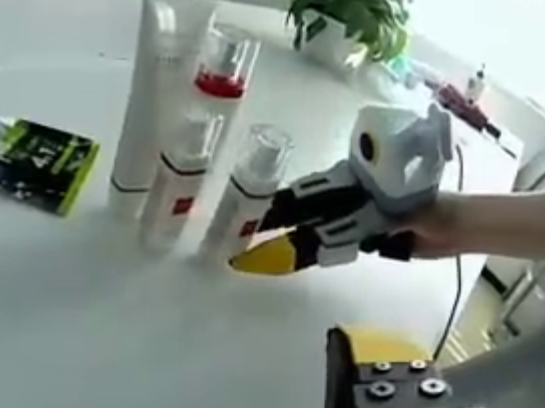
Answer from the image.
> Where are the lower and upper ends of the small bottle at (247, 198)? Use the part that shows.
(211, 265) and (279, 129)
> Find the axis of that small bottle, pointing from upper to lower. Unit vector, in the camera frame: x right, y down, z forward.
[-0.42, 0.78, 0.47]
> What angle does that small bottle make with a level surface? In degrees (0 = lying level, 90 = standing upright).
87 deg
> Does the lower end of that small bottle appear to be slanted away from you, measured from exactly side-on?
yes
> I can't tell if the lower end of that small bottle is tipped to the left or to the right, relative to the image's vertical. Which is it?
left
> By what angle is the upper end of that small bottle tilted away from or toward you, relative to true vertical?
away by 3 deg
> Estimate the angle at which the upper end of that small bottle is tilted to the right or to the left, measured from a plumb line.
right by 1 deg
